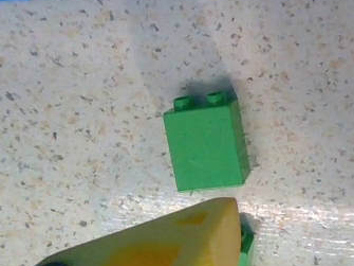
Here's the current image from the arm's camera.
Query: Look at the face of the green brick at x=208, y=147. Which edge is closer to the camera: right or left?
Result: right
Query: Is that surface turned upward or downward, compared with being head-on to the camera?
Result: down
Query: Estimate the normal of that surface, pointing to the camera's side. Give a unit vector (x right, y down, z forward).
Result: [-0.36, 0.29, -0.89]
